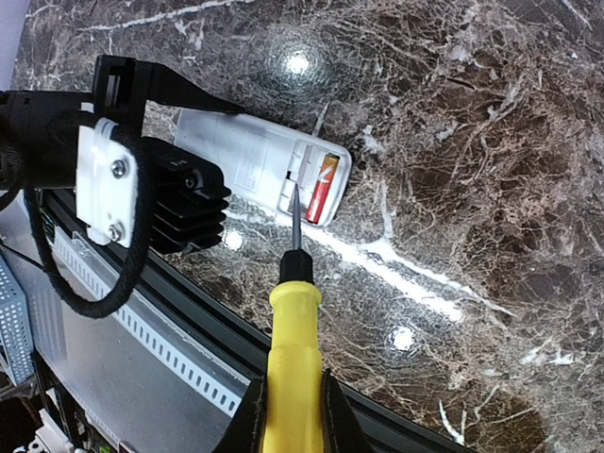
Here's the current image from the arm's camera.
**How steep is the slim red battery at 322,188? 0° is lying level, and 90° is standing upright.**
2 degrees

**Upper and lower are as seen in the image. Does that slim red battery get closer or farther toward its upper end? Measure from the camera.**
Closer

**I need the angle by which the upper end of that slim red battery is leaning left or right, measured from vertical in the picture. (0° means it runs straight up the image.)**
Right by 19 degrees

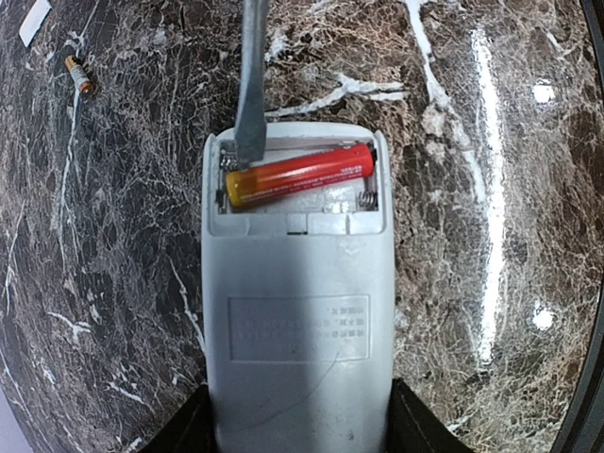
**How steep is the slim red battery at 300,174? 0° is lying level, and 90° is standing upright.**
20 degrees

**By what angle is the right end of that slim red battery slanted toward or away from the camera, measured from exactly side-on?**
Away by 5 degrees

